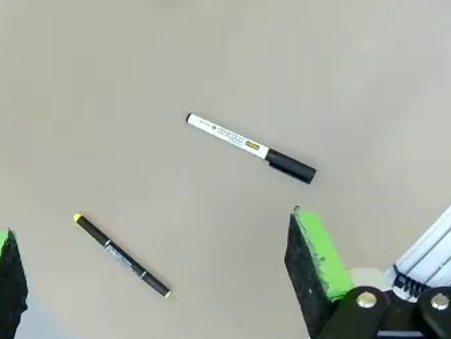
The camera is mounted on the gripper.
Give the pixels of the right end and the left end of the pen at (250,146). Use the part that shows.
(313,176) and (187,116)
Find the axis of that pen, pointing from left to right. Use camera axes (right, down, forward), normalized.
x=0.88, y=0.44, z=-0.19
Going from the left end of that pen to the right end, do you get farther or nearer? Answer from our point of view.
Nearer
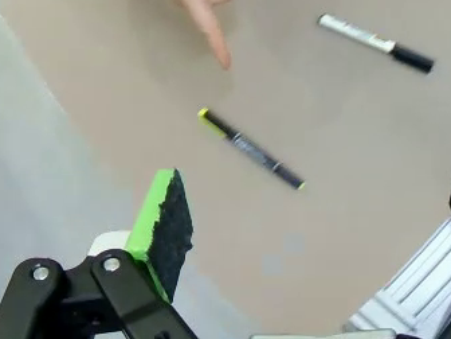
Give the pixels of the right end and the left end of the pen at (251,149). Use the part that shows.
(302,187) and (200,110)
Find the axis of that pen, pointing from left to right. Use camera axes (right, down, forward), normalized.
x=0.78, y=0.60, z=-0.16
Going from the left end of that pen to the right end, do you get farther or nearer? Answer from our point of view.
Nearer
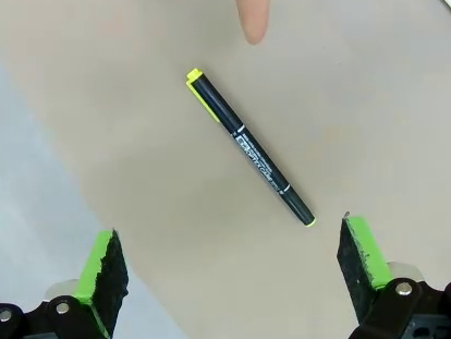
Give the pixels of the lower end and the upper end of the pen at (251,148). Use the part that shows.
(312,224) and (190,72)
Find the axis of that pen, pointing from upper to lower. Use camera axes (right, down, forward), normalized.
x=0.62, y=0.74, z=0.27
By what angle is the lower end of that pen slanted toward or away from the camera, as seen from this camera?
17° away from the camera
